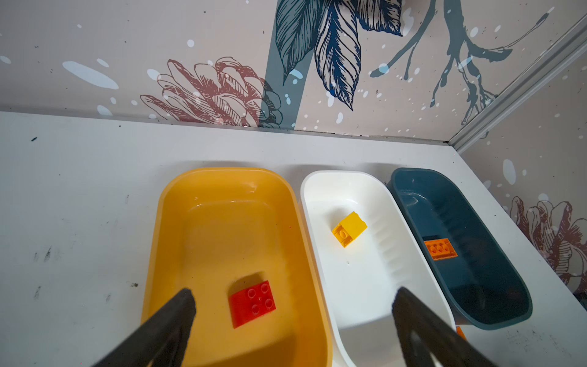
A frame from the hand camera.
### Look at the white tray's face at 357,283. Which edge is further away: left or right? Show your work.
Normal (right, down, forward): [0.28, -0.57, -0.77]
Result: The right edge.

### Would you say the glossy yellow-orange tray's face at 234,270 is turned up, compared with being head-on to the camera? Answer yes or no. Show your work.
Normal (right, down, forward): [0.27, -0.56, -0.78]
Result: Yes.

